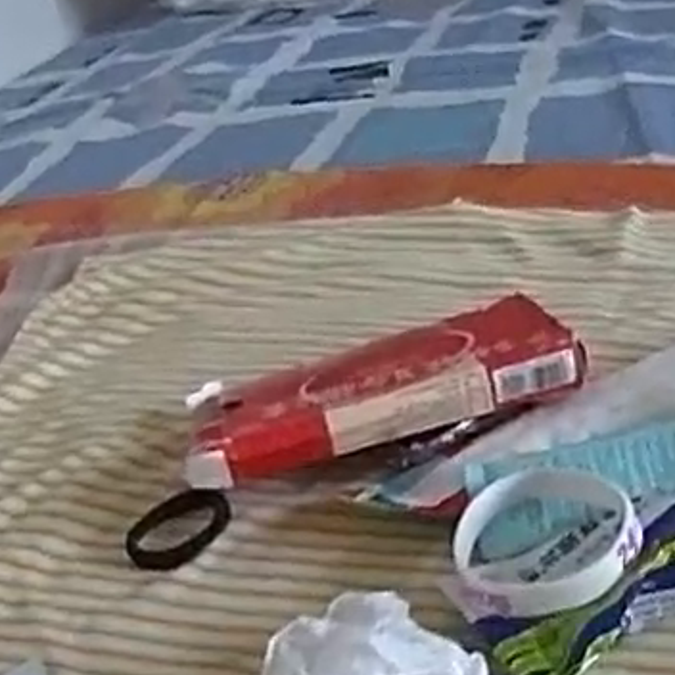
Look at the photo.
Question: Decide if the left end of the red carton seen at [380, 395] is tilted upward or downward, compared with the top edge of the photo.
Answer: downward

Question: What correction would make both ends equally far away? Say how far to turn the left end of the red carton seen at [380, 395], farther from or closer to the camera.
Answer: turn it 9° farther from the camera

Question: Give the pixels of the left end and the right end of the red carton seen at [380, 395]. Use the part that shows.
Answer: [180, 457] and [582, 336]

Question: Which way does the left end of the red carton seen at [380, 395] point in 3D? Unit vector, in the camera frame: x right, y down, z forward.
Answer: (-0.95, 0.28, -0.13)

